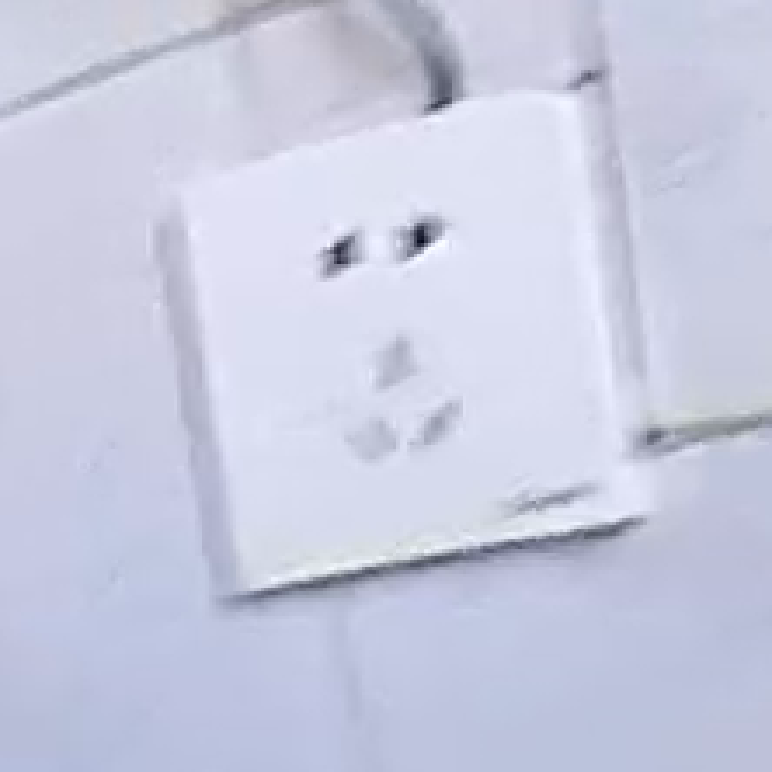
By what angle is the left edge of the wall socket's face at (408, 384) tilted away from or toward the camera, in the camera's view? 33 degrees away from the camera
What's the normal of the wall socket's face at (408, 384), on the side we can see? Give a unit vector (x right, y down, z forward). [-0.55, -0.02, -0.83]
